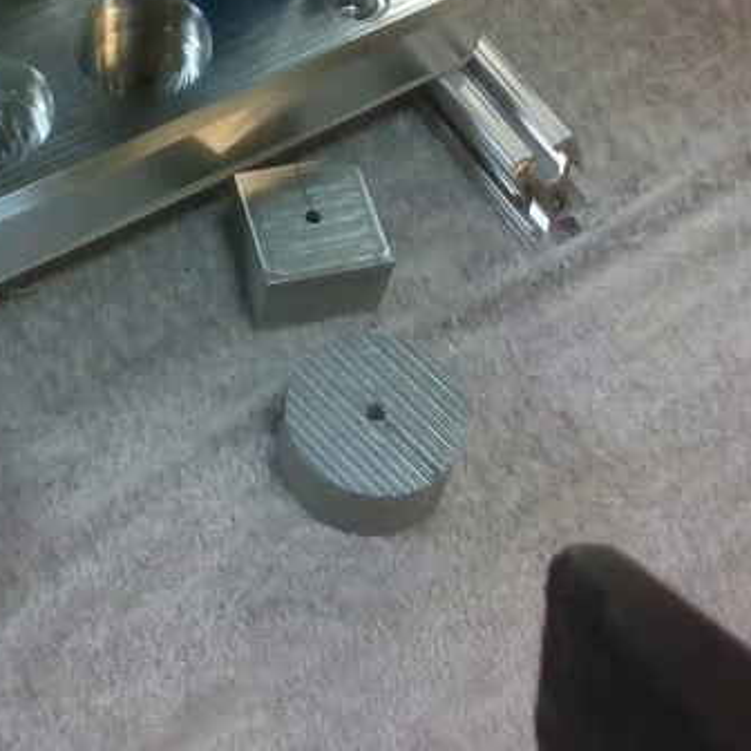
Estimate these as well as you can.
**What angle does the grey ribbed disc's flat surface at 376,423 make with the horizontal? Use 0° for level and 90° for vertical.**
1 deg

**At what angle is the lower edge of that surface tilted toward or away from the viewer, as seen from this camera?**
Toward the viewer by 24 deg

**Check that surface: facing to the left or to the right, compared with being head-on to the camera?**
To the right

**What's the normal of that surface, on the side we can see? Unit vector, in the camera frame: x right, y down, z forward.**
x=0.13, y=-0.44, z=-0.89

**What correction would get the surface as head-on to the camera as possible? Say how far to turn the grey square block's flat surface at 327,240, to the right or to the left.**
Turn it to the left by 9 deg

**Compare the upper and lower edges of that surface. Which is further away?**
The upper edge

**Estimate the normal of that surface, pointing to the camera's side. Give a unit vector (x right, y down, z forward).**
x=0.17, y=-0.44, z=-0.88

